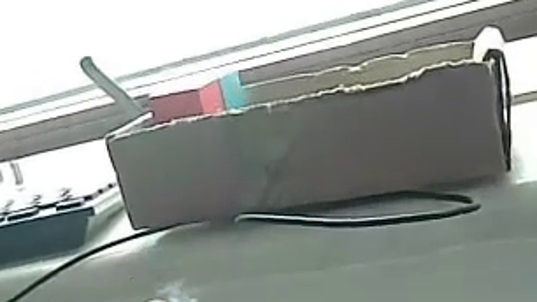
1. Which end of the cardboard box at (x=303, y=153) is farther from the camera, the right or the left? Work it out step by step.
Ends: left (x=116, y=191); right (x=503, y=112)
Axis, right to left (right, down, forward): (-0.93, 0.19, 0.32)
Result: left
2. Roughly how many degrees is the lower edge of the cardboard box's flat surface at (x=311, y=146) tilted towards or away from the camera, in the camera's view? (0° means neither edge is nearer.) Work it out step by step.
Normal (right, down, forward): (-0.23, 0.37, -0.90)
Result: away by 22 degrees
